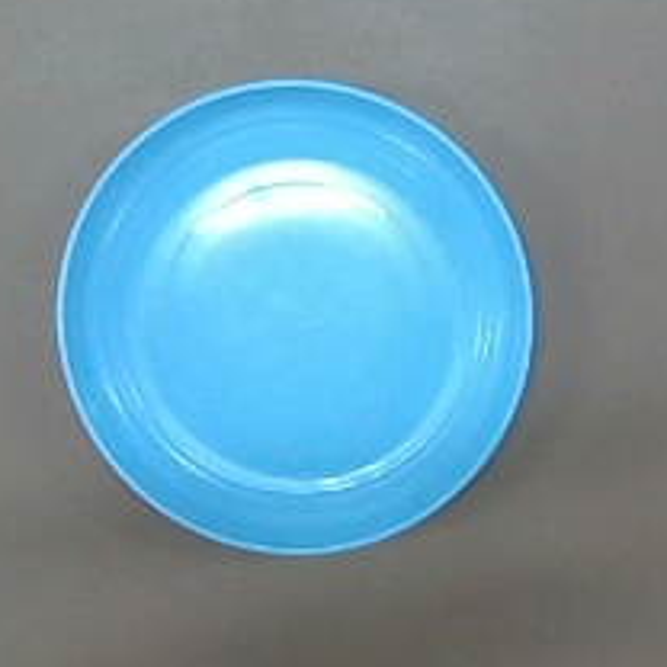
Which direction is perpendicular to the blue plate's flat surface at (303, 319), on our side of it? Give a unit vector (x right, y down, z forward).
[-0.01, 0.09, -1.00]
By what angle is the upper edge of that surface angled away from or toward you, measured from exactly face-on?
5° toward
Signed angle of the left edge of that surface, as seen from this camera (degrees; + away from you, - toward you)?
2
